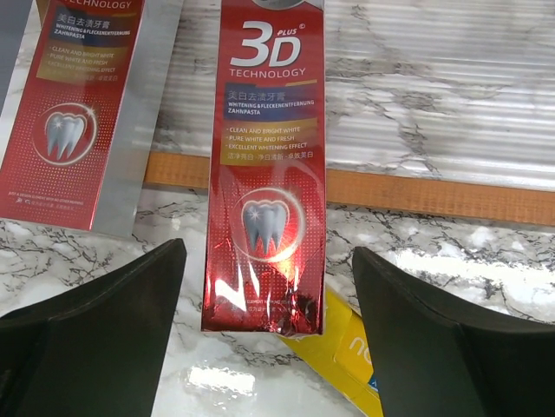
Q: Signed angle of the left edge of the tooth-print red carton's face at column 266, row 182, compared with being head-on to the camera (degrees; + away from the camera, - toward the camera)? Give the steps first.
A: Normal (right, down, forward): [-0.06, -0.18, -0.98]
Result: 5
